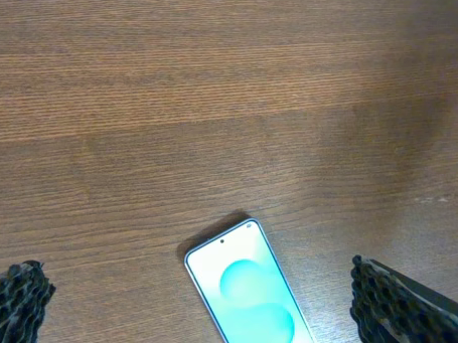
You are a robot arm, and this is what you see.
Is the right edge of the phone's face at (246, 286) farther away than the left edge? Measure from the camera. yes
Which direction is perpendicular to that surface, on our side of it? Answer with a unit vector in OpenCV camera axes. (0.27, 0.05, -0.96)
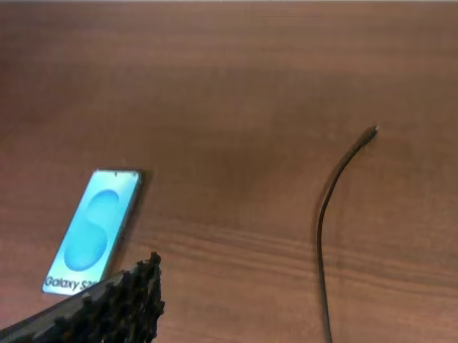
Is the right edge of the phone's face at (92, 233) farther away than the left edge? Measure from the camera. no
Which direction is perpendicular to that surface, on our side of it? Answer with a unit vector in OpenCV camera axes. (-0.38, -0.42, -0.83)
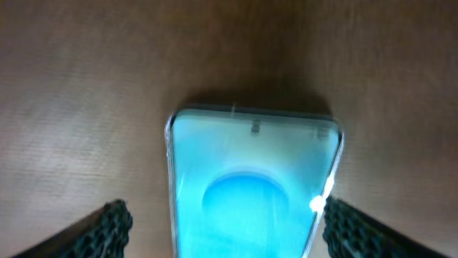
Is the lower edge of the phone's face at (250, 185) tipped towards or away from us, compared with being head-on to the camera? away
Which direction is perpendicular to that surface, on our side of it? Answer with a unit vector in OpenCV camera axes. (-0.07, 0.42, -0.91)
